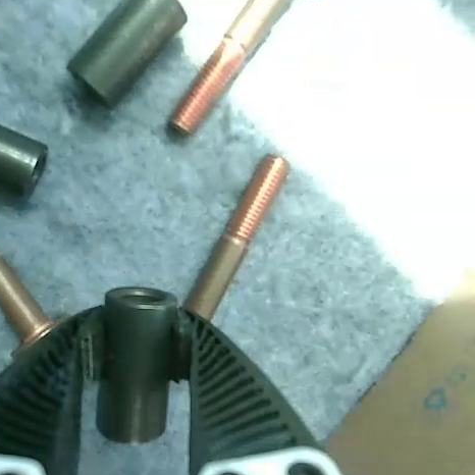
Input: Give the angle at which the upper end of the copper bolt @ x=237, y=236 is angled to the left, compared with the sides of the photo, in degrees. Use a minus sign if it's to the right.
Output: -28
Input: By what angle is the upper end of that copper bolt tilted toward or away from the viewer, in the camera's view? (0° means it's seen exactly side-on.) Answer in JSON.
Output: {"direction": "away", "degrees": 2}
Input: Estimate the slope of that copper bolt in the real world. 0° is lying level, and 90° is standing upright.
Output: 3°
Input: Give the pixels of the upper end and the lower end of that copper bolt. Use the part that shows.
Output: x=279, y=156 and x=196, y=314
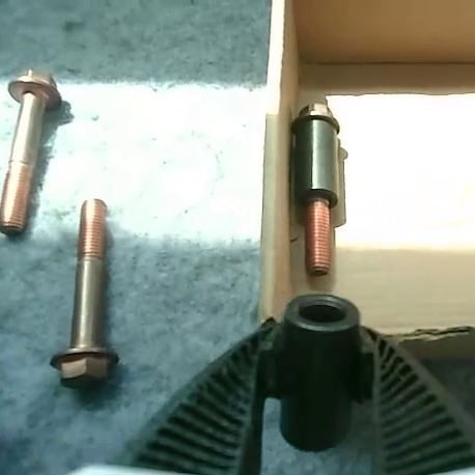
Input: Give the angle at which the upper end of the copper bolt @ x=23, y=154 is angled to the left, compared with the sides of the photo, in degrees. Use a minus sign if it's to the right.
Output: -12
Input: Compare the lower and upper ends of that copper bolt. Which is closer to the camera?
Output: the lower end
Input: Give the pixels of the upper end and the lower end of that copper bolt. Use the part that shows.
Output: x=41, y=72 and x=7, y=234
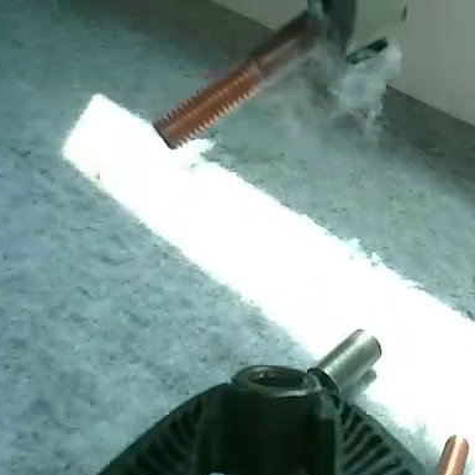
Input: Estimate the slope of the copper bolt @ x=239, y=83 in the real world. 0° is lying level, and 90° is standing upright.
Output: 29°
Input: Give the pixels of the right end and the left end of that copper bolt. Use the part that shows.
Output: x=320, y=25 and x=163, y=138
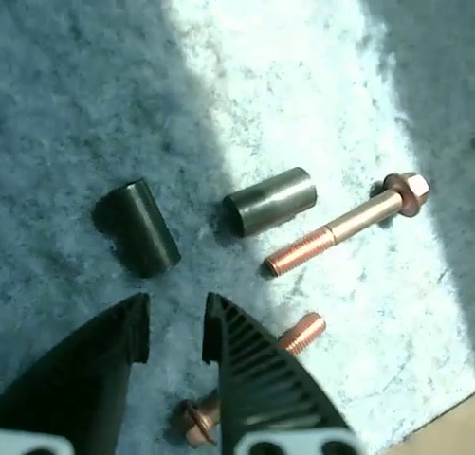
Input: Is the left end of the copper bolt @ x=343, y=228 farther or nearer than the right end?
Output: nearer
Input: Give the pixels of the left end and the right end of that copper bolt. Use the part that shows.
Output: x=269, y=269 and x=426, y=181
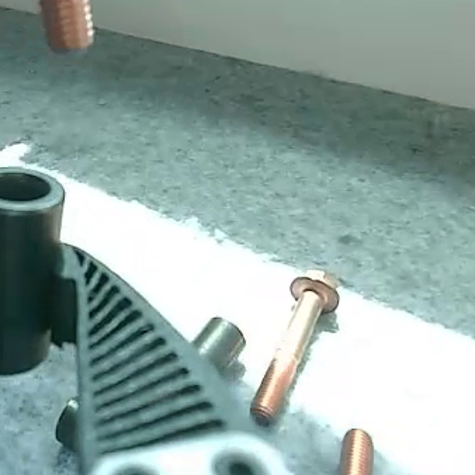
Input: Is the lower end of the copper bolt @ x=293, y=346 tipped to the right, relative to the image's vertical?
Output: no
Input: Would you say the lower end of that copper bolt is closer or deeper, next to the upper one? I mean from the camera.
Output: closer
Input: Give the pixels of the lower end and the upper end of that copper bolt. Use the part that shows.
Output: x=260, y=423 and x=325, y=272
